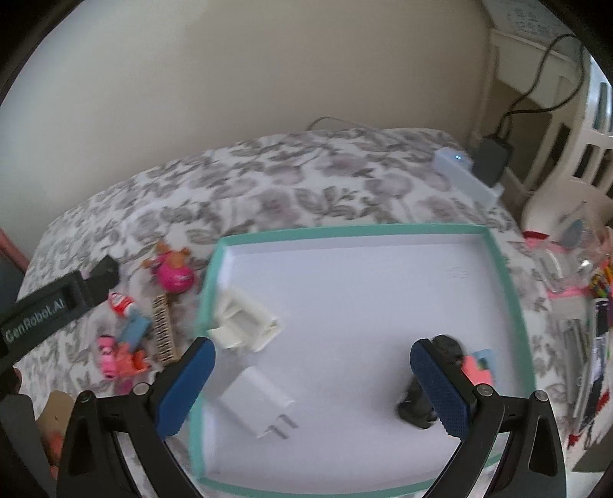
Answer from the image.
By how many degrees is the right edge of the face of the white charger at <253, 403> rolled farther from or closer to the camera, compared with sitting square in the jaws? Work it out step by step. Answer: Normal (right, down, forward): x=-0.10, y=-0.57, z=-0.81
Line between the fingertips: x=1.00, y=0.00, z=-0.01
Result: 5 degrees closer to the camera.
